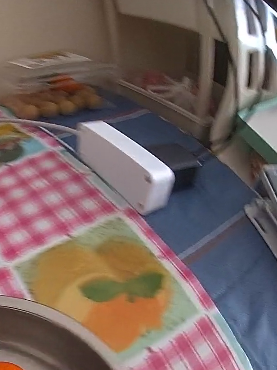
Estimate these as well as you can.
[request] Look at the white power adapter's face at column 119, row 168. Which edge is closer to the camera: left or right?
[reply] the right edge
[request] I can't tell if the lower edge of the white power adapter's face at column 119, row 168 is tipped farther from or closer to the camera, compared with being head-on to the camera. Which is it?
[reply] farther from the camera
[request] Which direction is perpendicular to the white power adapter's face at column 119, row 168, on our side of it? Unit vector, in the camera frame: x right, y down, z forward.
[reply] x=-0.72, y=0.21, z=-0.67
